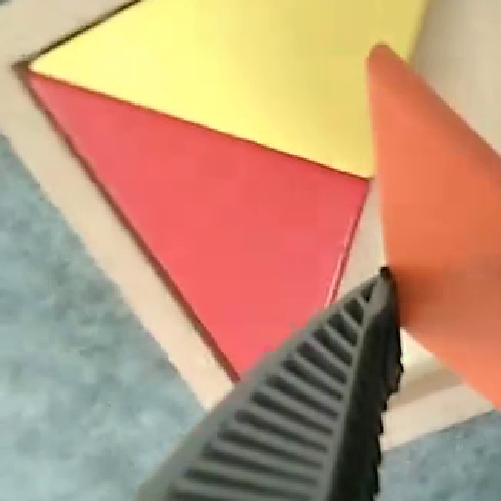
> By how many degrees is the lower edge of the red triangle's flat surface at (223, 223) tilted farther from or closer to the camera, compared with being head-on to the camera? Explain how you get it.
Normal (right, down, forward): [-0.34, 0.40, -0.85]
Result: Farther from the camera by 23°.
